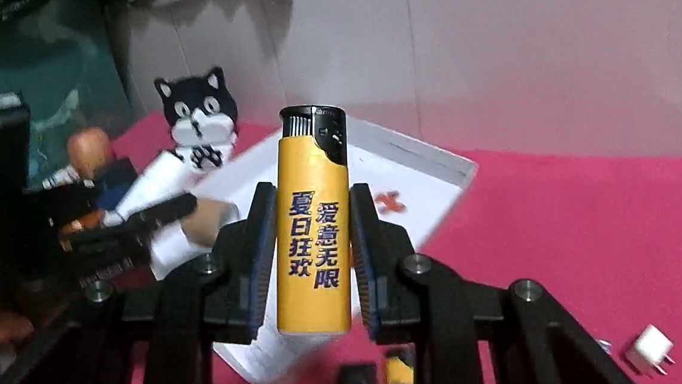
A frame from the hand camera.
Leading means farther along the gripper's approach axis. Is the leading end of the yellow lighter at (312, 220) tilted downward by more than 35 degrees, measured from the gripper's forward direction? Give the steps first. Ends: upper (311, 105); lower (314, 334)
Axis, lower to upper (right, down, forward): x=-0.03, y=-0.99, z=0.14
Fingers: x=-0.07, y=-0.49, z=0.87
Result: no
